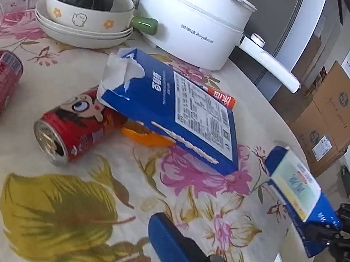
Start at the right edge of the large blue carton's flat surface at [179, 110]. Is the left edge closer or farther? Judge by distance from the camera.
closer
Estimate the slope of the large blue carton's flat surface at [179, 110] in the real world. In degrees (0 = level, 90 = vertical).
13°
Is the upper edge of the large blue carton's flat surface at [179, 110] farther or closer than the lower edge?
farther
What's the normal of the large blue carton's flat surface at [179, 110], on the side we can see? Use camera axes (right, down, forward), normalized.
[0.64, -0.44, -0.63]
